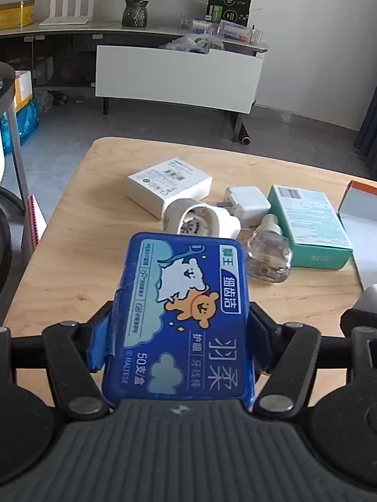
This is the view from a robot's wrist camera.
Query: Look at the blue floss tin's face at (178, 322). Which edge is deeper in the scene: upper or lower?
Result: The upper edge.
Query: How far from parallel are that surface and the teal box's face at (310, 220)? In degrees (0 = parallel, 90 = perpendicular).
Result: 6°.
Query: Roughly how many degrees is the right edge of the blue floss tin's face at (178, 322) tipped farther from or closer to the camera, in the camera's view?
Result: Farther from the camera by 4°.
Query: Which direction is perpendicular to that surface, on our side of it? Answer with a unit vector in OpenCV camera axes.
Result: (0.09, -0.64, -0.77)
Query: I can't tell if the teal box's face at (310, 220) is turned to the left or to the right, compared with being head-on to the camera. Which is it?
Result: To the right.
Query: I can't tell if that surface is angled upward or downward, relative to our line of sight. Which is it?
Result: Upward.
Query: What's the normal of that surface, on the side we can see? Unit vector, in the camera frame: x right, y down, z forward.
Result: (0.14, -0.70, -0.70)
